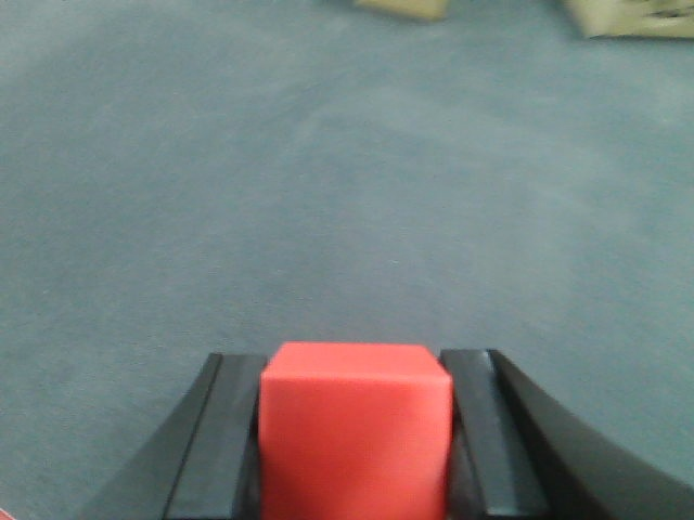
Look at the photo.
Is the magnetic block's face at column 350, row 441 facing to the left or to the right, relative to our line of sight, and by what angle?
Left by 1 deg.

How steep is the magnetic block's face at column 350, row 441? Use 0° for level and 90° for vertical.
43 deg.

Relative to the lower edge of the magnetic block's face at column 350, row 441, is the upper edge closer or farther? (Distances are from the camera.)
Closer.

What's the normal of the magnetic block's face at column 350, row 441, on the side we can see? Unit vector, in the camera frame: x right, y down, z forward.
x=-0.03, y=0.10, z=-0.99

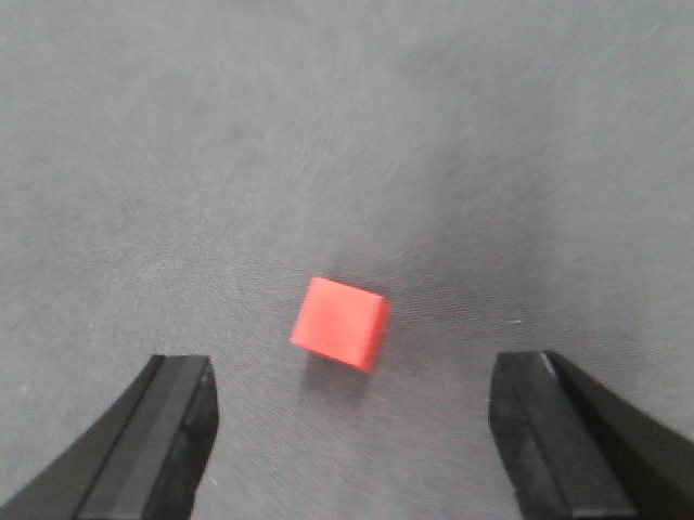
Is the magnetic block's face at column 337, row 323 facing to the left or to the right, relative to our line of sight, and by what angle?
Left by 12 deg.

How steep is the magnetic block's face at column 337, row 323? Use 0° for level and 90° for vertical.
5 deg.

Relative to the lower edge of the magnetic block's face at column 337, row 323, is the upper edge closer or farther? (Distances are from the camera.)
Farther.

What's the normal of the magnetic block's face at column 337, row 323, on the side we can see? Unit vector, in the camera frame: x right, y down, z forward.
x=-0.19, y=-0.32, z=-0.93

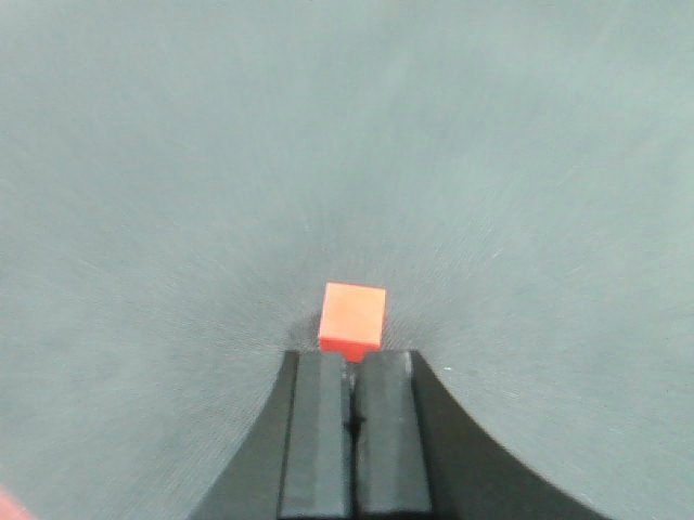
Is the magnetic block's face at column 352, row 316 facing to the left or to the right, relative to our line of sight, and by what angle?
Right by 3 deg.

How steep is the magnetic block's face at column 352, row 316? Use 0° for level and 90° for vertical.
4 deg.

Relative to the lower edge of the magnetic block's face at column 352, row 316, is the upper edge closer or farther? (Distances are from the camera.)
Farther.

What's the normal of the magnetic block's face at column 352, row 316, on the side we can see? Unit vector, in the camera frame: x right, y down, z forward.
x=0.03, y=-0.56, z=-0.83

